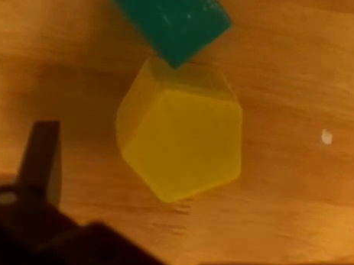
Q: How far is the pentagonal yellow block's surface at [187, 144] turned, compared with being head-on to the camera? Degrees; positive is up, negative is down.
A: -24
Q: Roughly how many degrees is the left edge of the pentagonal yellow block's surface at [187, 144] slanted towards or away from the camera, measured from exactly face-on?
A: 7 degrees towards
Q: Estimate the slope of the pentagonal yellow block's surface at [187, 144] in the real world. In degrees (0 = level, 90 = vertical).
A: 2 degrees
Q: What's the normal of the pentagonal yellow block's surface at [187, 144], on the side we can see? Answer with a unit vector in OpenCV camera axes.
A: [0.10, 0.39, -0.92]
